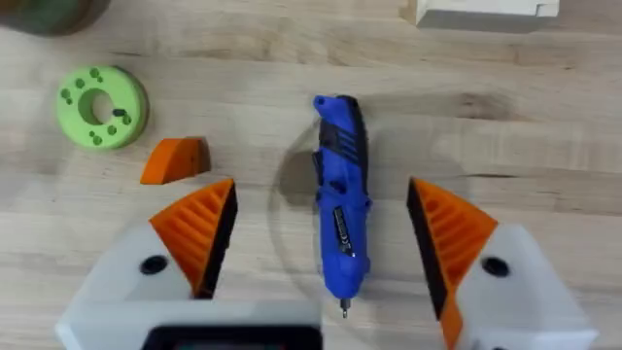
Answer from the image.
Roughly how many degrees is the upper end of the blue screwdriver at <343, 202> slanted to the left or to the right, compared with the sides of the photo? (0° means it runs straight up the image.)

1° to the left

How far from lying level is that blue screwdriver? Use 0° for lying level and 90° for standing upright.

3°

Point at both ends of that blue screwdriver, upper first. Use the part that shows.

<341, 94> and <344, 317>

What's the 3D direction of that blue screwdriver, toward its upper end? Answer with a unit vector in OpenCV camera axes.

[-0.02, -1.00, -0.04]

